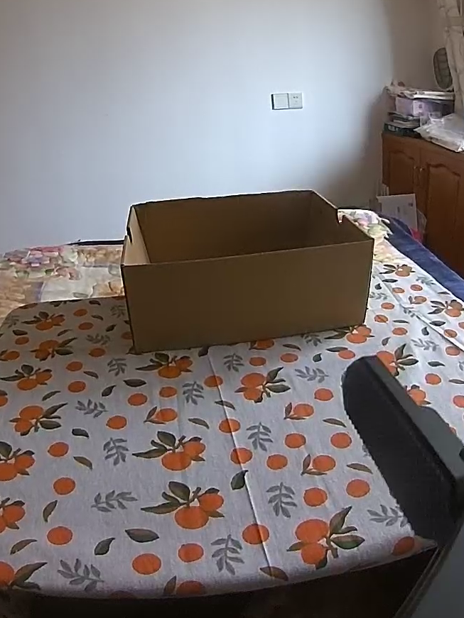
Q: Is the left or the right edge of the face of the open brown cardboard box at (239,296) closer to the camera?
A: Left
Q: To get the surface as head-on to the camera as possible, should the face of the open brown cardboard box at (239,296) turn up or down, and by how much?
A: Turn it up by 32 degrees
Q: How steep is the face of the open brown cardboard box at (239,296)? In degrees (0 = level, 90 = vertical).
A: 87 degrees
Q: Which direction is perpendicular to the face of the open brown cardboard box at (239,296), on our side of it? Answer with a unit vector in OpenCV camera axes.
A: (0.17, 0.54, -0.82)
